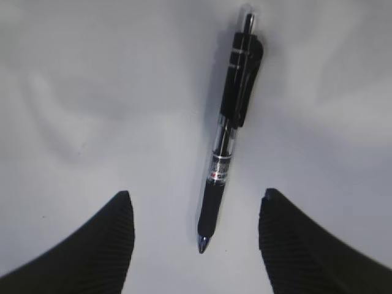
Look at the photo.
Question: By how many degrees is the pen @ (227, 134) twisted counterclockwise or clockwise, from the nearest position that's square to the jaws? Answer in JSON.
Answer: {"direction": "CW", "degrees": 10}

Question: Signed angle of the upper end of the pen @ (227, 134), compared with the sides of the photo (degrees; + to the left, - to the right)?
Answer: -13

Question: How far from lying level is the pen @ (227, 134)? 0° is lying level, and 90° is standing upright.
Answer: 0 degrees.

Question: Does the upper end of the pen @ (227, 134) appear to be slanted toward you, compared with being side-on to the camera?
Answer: Yes.

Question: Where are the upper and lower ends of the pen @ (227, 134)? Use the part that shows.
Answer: (255, 13) and (200, 252)

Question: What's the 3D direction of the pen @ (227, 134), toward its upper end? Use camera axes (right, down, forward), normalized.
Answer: [0.17, -0.90, -0.41]

